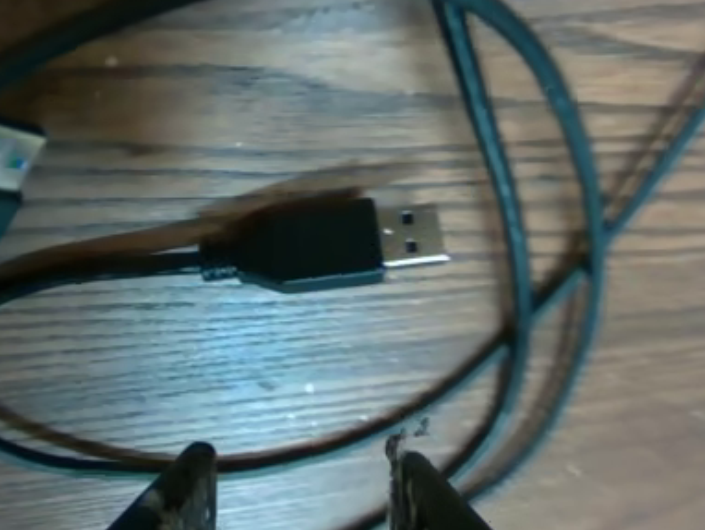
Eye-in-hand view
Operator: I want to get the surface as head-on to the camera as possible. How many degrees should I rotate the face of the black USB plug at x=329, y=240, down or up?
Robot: Turn it down by 22 degrees.
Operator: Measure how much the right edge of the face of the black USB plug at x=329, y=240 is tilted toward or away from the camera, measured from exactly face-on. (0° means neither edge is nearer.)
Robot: Toward the camera by 3 degrees.
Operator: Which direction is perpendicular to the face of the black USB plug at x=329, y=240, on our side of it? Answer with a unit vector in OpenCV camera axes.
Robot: (-0.01, -0.33, -0.94)
